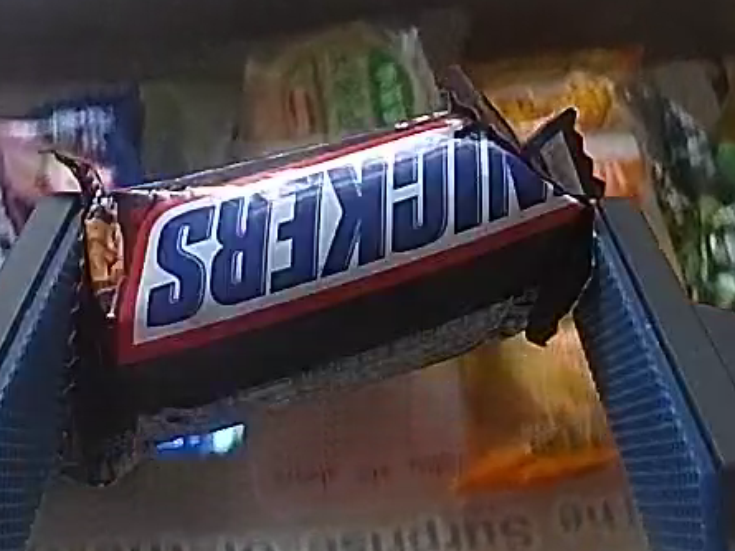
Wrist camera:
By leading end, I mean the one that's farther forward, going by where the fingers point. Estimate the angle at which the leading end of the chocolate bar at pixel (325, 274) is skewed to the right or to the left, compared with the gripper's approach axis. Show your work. Ends: right (597, 187); left (49, 345)
Axis, left to right (right, down, forward): x=0.94, y=-0.29, z=0.19
Fingers: x=-0.03, y=-0.55, z=0.84
Result: 73 degrees right
